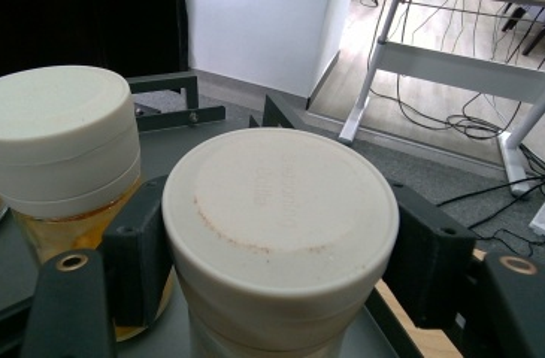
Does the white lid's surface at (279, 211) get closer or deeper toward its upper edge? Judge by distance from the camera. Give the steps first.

Normal (right, down, forward): x=0.08, y=-0.72, z=-0.69
Result: Deeper.

